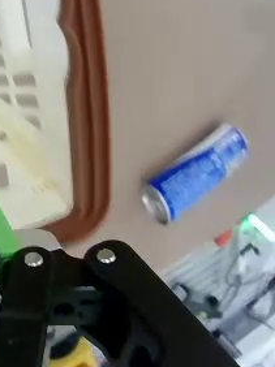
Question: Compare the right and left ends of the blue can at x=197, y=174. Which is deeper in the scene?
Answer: The right end

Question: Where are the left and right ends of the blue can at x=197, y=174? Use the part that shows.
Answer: x=149, y=212 and x=242, y=134

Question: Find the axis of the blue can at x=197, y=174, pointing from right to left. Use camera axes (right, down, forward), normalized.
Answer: x=-0.77, y=0.53, z=-0.34

